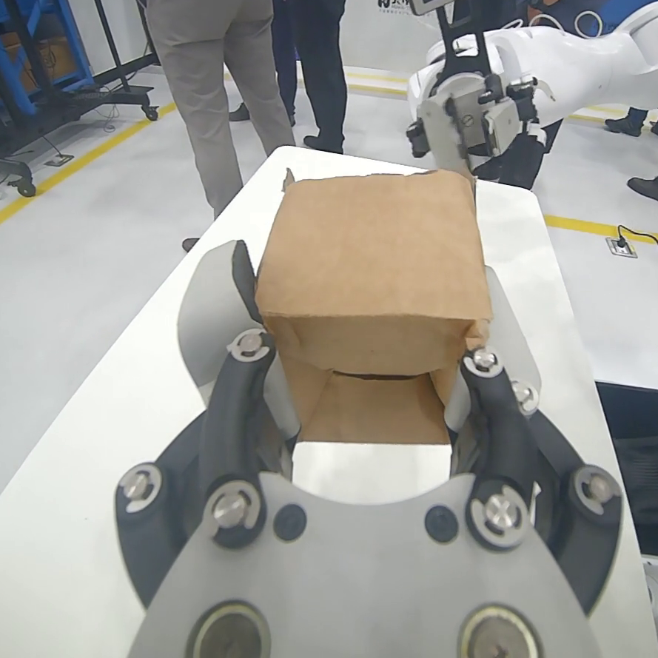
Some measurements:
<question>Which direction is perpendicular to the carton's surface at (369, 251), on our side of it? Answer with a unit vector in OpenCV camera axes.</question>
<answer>[-0.14, -0.60, -0.79]</answer>
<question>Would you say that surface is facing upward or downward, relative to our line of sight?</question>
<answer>Up.</answer>
